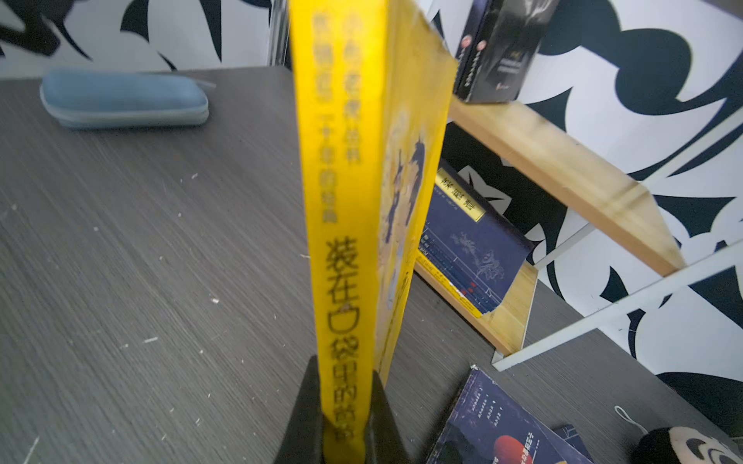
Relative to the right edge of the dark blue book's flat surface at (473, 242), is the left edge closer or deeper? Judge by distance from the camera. closer
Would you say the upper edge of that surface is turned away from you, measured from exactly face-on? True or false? true
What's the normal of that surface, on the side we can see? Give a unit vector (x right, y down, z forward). x=0.31, y=-0.54, z=-0.78
